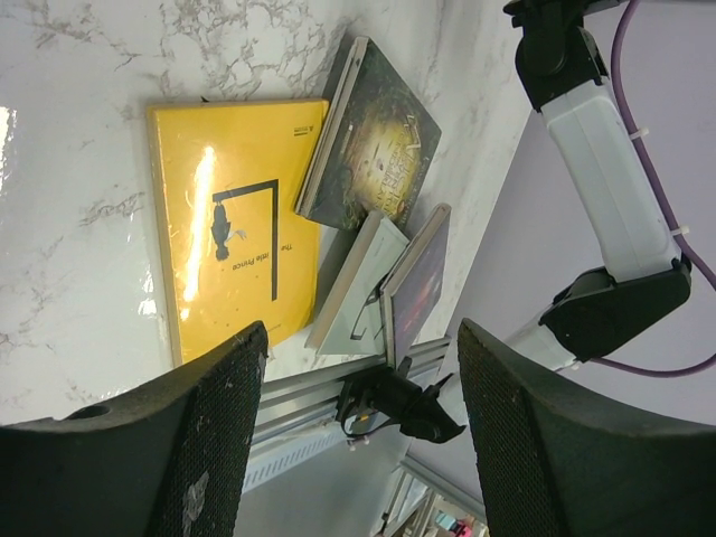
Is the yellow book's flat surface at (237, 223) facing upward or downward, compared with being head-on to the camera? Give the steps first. Normal (right, down, forward): x=0.78, y=0.36, z=-0.51
Result: Down.
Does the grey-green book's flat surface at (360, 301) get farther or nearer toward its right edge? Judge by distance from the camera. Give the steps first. Normal (right, down, forward): x=0.83, y=0.40, z=-0.40
Result: Farther.
